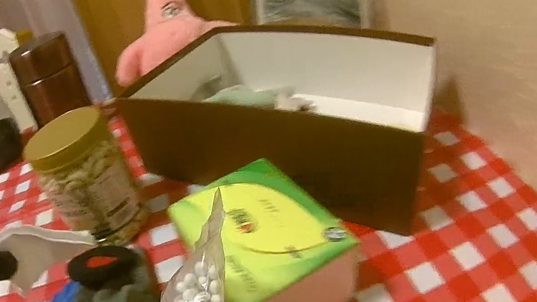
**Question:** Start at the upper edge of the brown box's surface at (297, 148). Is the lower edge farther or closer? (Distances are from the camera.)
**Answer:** Farther.

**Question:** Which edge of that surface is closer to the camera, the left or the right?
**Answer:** The right edge.

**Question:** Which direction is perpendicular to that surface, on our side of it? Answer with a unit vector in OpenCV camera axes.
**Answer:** [-0.42, 0.58, -0.69]

